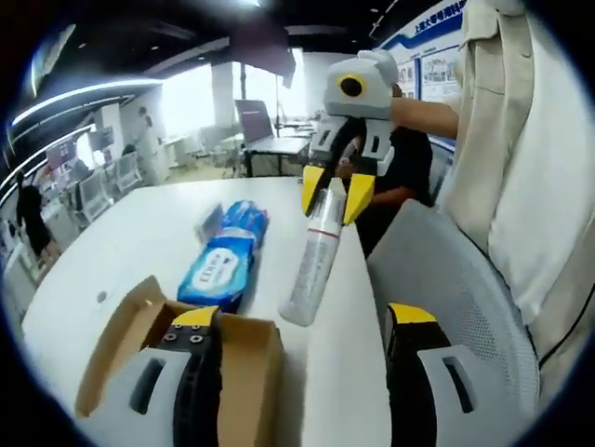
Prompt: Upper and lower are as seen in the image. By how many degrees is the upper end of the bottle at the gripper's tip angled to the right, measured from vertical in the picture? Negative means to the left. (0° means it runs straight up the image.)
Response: 17

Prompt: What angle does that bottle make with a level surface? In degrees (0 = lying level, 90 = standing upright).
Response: 42 deg.

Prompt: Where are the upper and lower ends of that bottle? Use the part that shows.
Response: (336,191) and (296,324)

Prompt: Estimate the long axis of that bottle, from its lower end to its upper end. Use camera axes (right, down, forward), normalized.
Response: (0.30, -0.93, 0.19)

